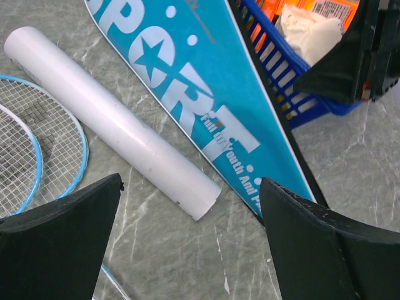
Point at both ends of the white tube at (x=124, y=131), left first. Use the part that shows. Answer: (x=12, y=32) and (x=211, y=206)
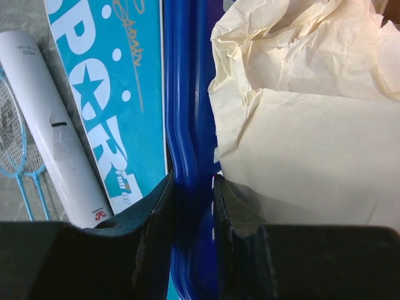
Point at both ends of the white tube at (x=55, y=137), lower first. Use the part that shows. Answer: (x=95, y=225) and (x=6, y=31)
